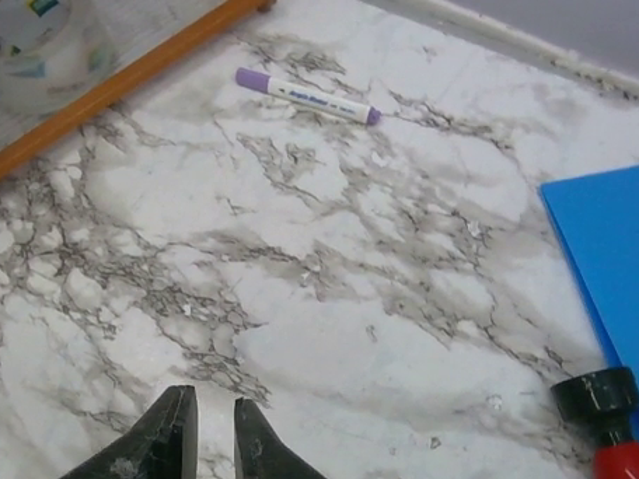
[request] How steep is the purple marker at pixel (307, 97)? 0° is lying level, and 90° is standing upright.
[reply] 0°
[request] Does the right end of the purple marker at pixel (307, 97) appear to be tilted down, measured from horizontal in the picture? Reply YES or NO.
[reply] YES
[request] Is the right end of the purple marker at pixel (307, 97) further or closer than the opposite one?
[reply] Closer
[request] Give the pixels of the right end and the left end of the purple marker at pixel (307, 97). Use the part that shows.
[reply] (380, 119) and (235, 75)
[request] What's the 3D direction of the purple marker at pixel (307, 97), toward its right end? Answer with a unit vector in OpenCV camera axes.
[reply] [0.90, 0.36, -0.24]
